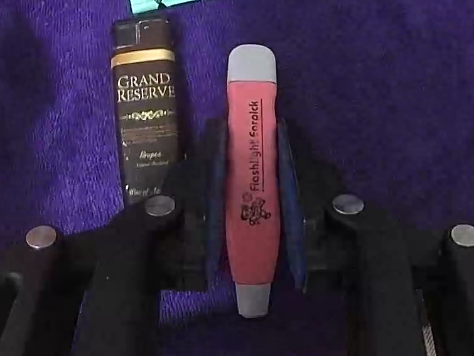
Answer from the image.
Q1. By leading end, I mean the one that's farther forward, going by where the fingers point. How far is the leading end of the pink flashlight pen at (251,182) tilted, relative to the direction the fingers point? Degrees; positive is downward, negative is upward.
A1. -48

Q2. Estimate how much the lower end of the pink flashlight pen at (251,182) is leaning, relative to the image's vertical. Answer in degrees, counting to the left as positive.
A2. -1

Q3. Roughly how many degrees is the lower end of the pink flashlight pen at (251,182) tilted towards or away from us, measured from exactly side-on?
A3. towards by 5°

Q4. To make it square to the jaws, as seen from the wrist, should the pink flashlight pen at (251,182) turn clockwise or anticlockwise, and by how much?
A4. turn it clockwise by 1°

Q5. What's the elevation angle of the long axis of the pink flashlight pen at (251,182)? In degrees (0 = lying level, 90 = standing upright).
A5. 2°

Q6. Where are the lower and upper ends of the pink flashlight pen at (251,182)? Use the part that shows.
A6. (254,318) and (249,44)

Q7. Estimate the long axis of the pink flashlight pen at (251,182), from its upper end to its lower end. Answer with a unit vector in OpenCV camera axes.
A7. (0.01, 1.00, -0.09)

